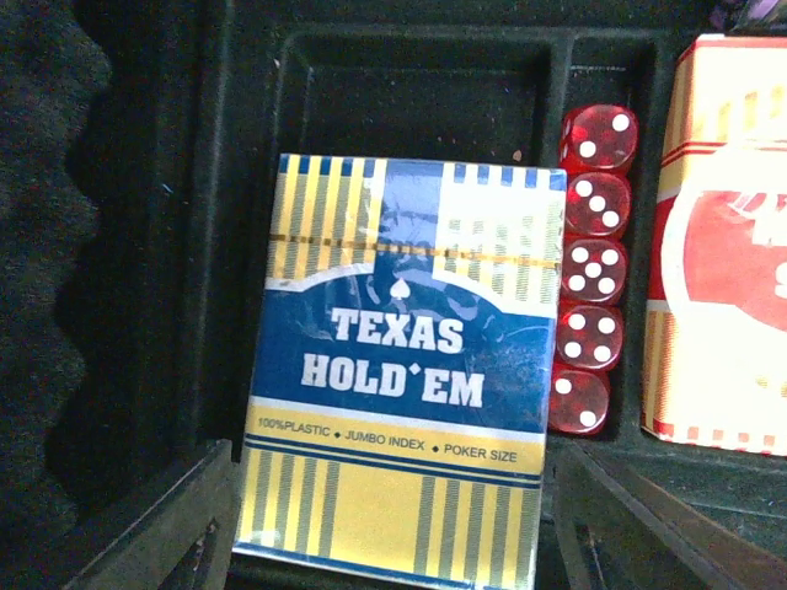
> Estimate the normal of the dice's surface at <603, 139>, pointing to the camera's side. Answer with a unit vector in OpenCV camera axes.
[-0.19, 0.06, -0.98]
